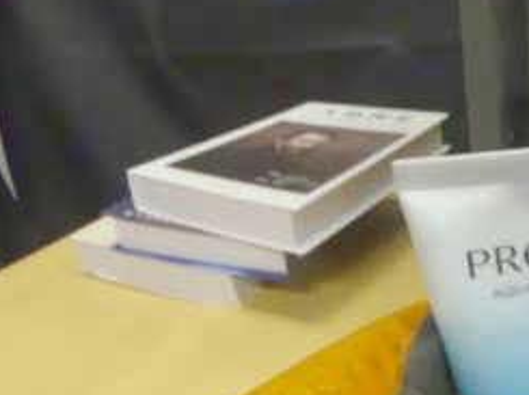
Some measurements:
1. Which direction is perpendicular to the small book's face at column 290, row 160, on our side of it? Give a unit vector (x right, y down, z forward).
(-0.11, -0.91, -0.39)
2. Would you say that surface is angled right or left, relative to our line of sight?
left
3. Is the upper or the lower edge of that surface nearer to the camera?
lower
